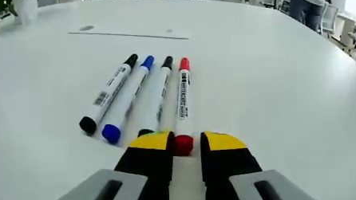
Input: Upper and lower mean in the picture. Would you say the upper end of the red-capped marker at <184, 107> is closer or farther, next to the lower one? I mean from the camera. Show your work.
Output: Ends: upper <184, 57>; lower <184, 155>
Axis, lower to upper (right, down, forward): x=0.03, y=-0.66, z=0.75
Result: farther
